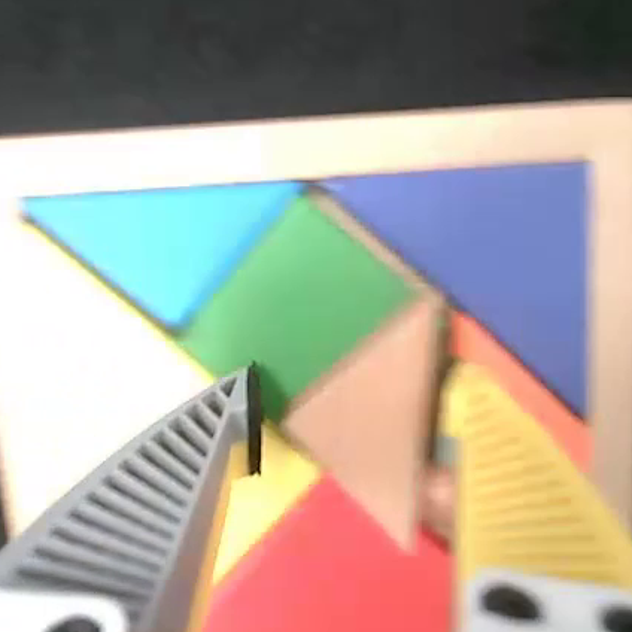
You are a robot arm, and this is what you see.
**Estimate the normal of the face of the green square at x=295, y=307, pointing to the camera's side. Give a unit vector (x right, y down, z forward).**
(0.05, 0.28, -0.96)

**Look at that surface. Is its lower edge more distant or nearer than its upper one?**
More distant.

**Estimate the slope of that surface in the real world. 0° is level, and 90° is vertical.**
2 deg.

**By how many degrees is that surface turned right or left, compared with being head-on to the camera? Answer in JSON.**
{"direction": "right", "degrees": 1}

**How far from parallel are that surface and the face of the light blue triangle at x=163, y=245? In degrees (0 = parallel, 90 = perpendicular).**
1 deg.

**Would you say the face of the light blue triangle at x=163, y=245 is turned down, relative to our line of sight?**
Yes.

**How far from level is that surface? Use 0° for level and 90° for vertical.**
1 deg.

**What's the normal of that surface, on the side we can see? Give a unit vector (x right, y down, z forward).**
(0.07, 0.27, -0.96)

